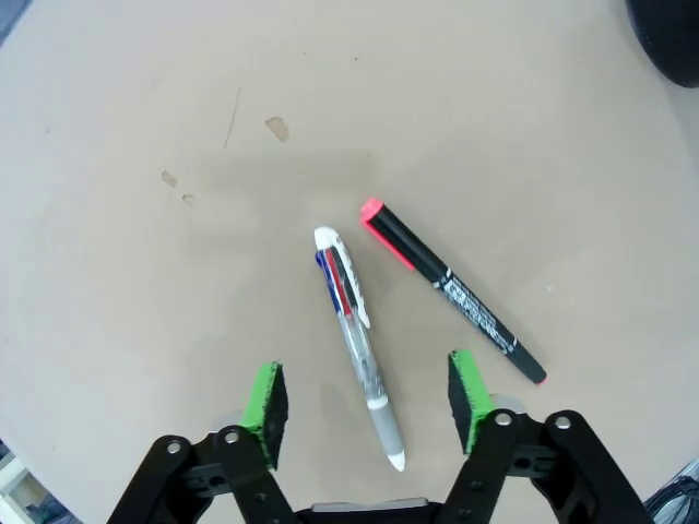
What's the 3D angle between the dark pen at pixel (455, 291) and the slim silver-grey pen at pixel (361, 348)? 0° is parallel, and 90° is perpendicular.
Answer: 32 degrees
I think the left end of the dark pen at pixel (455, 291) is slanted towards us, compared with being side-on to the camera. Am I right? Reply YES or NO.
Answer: YES
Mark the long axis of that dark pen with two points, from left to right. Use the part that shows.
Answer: (363, 205) and (544, 380)
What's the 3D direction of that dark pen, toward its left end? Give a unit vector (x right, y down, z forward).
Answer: [-0.74, -0.66, -0.13]
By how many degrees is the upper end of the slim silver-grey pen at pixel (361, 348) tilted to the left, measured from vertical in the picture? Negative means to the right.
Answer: 17
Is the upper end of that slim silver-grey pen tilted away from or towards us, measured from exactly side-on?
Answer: Towards us
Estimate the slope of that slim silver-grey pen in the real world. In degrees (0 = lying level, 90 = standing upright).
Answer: 1 degree
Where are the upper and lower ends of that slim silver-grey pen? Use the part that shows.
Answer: (324, 226) and (399, 471)
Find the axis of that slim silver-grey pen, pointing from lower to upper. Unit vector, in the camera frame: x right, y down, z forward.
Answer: [-0.27, -0.93, -0.24]
